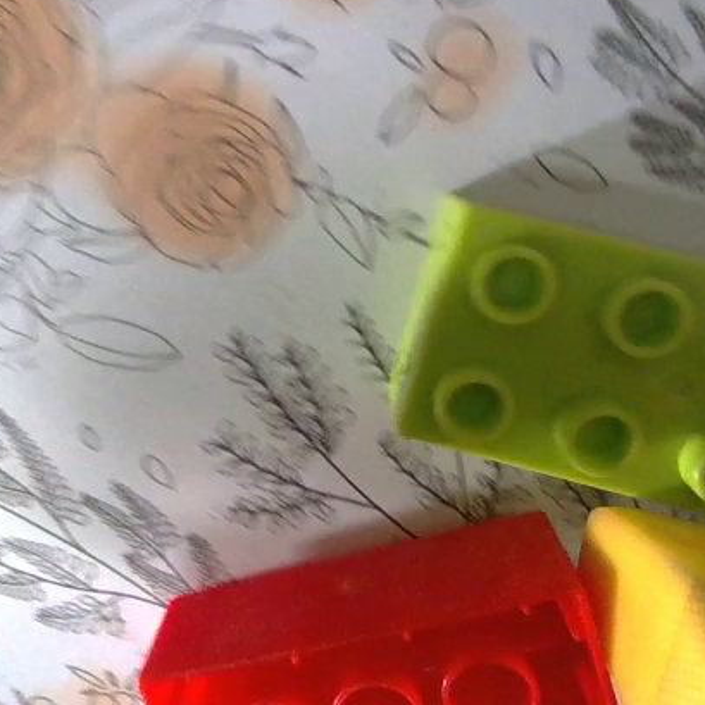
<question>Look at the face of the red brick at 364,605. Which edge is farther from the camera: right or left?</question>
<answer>left</answer>
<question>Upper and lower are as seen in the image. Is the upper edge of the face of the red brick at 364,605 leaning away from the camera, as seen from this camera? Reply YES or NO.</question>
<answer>YES</answer>
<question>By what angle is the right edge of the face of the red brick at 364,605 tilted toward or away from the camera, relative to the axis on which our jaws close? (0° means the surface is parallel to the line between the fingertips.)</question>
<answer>19° toward</answer>
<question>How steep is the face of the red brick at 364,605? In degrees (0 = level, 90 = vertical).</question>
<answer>87°</answer>
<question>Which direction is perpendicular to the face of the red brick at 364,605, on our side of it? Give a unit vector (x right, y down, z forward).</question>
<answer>[-0.31, -0.89, -0.32]</answer>
